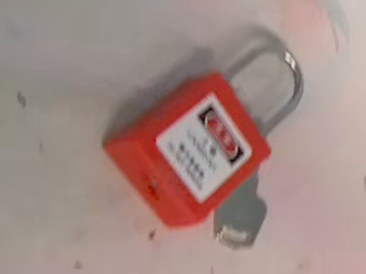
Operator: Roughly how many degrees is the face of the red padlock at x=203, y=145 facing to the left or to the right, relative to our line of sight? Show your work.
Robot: Normal (right, down, forward): [0.53, -0.13, -0.84]
Result: 33 degrees right
